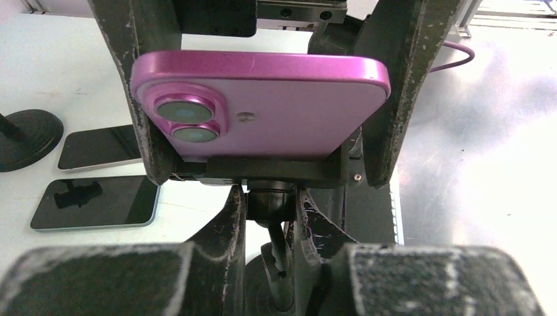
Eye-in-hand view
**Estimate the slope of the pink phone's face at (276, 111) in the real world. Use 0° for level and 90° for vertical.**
75 degrees.

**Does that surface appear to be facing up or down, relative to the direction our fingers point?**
Down.

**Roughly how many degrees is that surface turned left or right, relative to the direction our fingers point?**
Right by 2 degrees.

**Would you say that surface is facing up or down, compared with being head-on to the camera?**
Down.

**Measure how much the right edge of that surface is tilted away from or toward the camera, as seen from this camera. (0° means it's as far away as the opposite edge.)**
Away by 4 degrees.

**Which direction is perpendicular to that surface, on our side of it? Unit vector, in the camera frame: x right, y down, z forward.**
(0.04, 0.93, -0.37)

